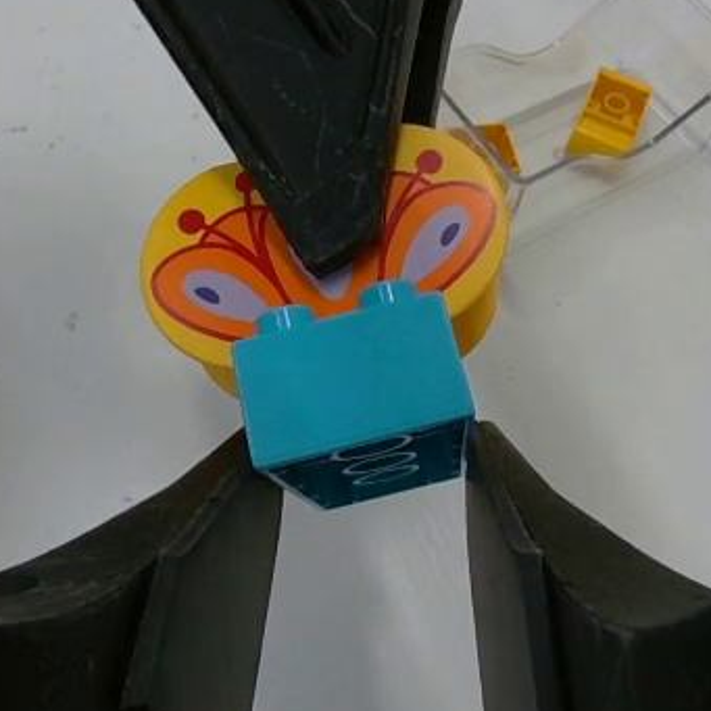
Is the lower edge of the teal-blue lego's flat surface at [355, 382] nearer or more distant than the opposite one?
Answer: Nearer
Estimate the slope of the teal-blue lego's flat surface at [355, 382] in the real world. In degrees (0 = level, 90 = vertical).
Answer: 15°
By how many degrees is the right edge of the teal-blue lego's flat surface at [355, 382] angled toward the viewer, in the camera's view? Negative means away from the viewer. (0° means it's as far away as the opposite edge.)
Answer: 7
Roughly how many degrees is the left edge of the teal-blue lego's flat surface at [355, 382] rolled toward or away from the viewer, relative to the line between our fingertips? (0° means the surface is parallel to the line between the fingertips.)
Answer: Away by 3°
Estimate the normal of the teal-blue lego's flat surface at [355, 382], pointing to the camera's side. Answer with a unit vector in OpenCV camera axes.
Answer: [-0.12, -0.27, -0.95]
